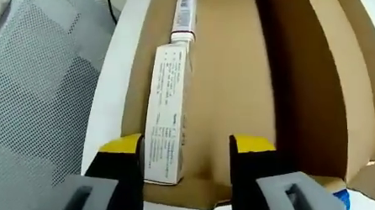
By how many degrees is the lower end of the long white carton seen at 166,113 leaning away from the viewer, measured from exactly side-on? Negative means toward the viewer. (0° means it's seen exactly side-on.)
-14
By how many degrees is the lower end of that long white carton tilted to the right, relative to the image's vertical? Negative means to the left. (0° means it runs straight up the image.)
-7
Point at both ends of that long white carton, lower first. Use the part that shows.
158,184 and 175,42
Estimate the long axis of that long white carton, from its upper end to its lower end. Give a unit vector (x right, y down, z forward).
(-0.07, 0.96, -0.26)
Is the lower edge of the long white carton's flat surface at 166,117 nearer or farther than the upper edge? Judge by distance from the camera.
Nearer.
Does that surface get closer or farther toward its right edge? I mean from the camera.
Closer.
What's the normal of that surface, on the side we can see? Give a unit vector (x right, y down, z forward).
(-0.10, -0.25, -0.96)
